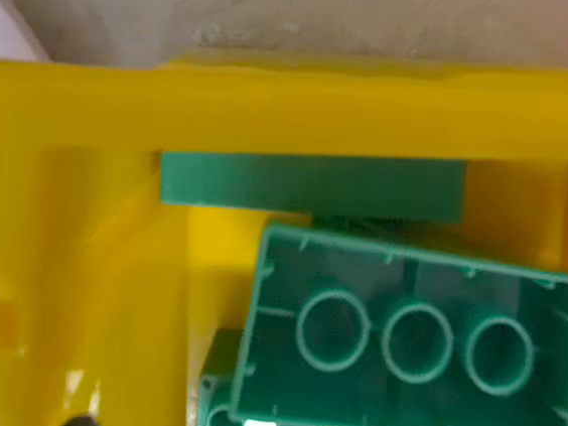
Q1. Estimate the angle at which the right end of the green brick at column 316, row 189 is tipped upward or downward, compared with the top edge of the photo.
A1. 2° down

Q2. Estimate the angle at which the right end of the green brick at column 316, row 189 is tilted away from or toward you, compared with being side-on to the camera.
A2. 3° toward

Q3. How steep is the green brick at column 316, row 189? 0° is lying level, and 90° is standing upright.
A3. 2°

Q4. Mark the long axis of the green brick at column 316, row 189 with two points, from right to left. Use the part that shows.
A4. column 465, row 193 and column 159, row 184

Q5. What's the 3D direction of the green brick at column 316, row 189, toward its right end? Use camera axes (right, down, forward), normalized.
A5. (1.00, 0.04, -0.09)

